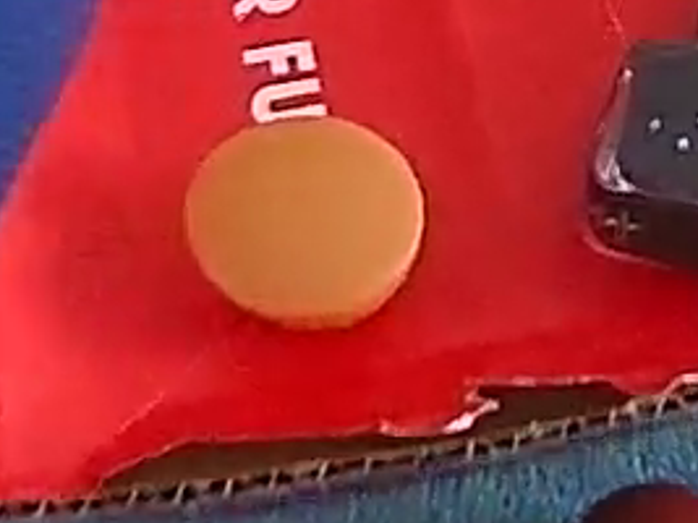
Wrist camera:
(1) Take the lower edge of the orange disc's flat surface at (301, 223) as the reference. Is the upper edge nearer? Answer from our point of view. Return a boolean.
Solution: false
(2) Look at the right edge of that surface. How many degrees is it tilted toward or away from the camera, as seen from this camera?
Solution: 7 degrees toward
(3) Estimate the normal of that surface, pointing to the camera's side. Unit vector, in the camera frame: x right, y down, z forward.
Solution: x=-0.09, y=-0.45, z=-0.89
